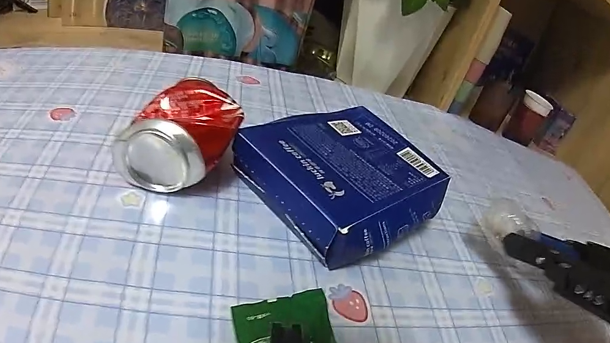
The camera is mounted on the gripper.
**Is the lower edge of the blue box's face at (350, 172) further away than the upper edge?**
no

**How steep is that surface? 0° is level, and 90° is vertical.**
2 degrees

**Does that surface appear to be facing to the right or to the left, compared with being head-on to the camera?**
to the right

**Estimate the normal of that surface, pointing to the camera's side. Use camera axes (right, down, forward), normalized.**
(0.30, -0.79, -0.54)

